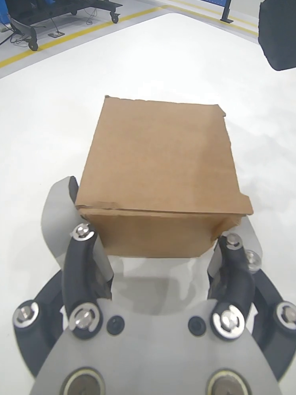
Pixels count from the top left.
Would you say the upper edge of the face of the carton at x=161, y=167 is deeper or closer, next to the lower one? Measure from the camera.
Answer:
deeper
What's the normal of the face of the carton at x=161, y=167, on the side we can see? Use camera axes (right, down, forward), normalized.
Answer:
[0.02, -0.49, -0.87]
